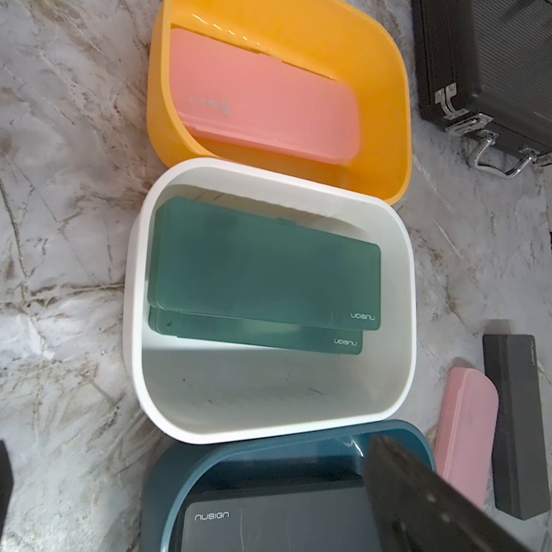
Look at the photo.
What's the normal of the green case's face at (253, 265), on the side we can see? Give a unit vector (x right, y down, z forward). x=0.62, y=-0.05, z=-0.78
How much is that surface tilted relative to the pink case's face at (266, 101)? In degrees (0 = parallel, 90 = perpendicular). 2°.
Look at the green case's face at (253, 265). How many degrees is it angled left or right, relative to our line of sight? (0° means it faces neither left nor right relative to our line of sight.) 35° right.
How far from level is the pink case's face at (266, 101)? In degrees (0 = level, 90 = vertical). 1°.
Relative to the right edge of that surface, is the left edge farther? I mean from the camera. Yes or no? No.
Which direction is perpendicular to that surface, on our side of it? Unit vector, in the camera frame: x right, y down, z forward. x=0.64, y=-0.05, z=-0.77
